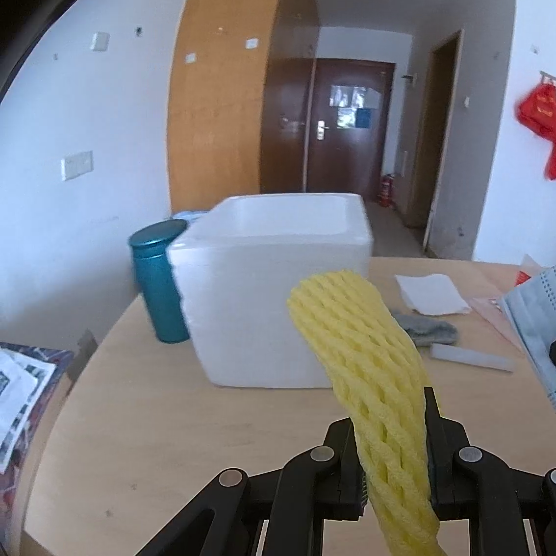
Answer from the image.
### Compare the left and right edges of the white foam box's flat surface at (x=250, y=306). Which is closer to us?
The right edge.

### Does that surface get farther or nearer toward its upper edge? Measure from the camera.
Nearer.

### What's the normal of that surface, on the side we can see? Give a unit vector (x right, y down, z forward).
[-0.15, 0.47, -0.87]

